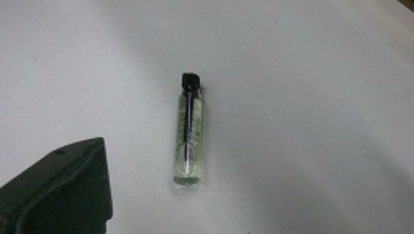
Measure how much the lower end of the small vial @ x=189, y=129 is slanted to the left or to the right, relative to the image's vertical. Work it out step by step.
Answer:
Ends: lower x=187, y=184; upper x=191, y=73
Result: 2° left.
